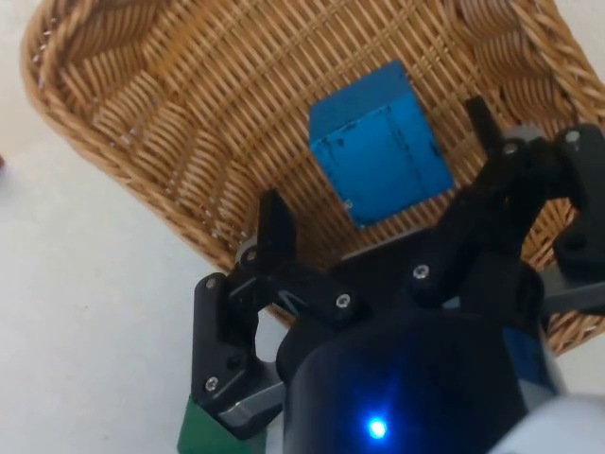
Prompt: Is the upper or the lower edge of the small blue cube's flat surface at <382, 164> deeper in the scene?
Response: lower

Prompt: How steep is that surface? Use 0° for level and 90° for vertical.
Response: 1°

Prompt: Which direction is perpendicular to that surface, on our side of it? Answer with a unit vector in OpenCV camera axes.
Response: [-0.07, 0.53, -0.85]

